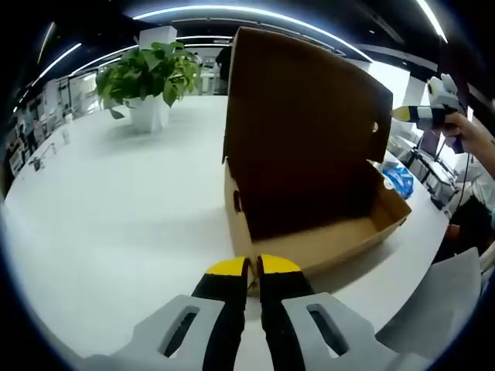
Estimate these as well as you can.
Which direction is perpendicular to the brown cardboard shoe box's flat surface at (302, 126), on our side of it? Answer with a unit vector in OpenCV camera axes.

[0.21, 0.56, -0.80]

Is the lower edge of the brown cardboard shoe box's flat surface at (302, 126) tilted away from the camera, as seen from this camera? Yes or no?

Yes.

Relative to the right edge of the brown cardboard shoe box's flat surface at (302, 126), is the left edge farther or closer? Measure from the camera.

Closer.

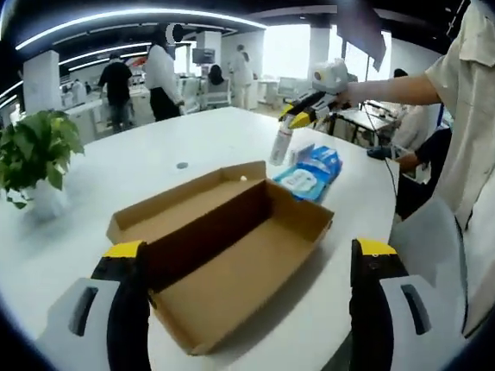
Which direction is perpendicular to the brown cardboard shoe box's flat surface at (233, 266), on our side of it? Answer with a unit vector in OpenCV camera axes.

[0.07, -0.78, -0.62]

